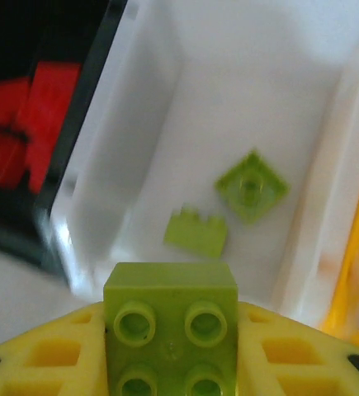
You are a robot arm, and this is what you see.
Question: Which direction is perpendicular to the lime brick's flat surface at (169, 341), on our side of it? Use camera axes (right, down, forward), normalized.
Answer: x=0.00, y=0.09, z=-1.00

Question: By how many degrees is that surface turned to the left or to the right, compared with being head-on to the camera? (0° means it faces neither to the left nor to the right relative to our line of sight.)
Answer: Left by 2°

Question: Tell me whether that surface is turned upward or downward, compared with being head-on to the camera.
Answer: Down

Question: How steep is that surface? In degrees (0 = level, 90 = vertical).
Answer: 17°

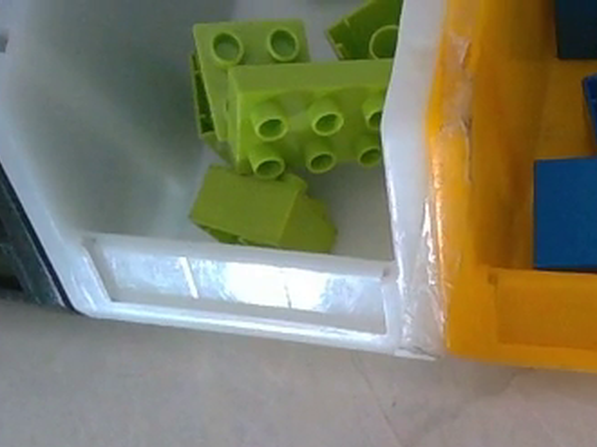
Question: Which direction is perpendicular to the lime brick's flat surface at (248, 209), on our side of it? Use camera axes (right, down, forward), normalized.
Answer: x=-0.42, y=-0.36, z=-0.83

